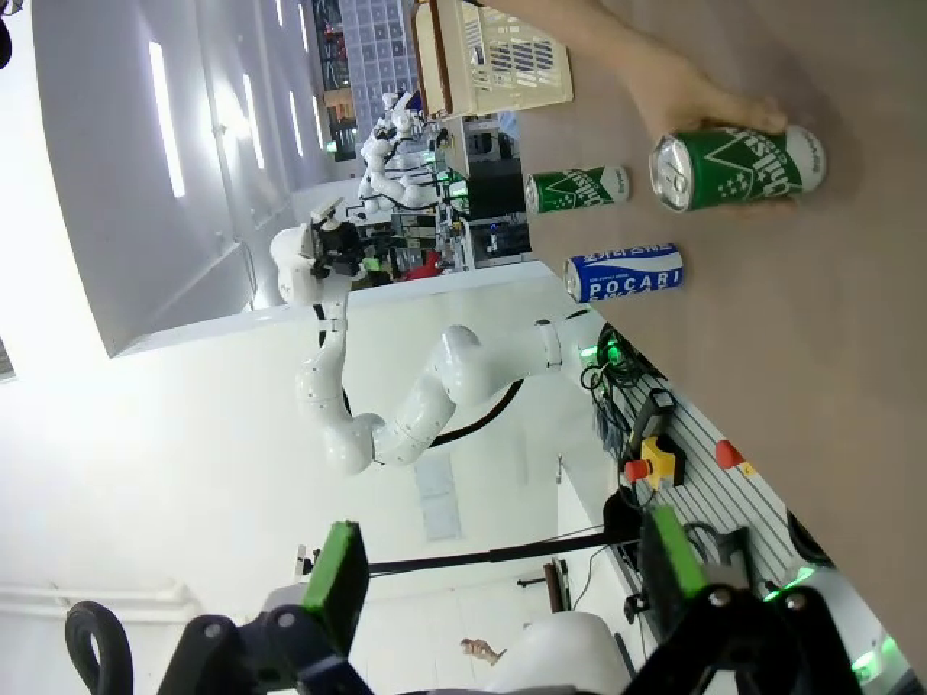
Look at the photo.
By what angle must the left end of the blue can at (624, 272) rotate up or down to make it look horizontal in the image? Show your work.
Ends: left (565, 282); right (682, 263)
Result: turn it up by 9°
